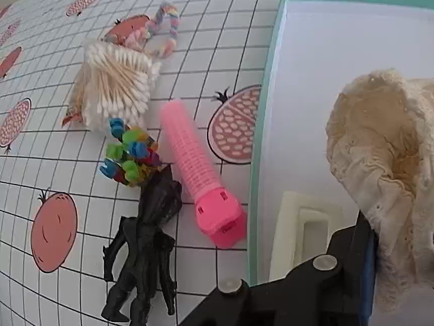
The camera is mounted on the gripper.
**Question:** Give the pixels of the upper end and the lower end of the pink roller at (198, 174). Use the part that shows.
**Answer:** (168, 101) and (235, 243)

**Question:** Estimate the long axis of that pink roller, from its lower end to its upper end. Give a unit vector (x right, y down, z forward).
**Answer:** (-0.39, -0.71, 0.59)

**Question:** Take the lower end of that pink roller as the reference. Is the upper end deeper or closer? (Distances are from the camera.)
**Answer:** deeper

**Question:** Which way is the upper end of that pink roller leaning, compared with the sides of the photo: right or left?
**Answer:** left

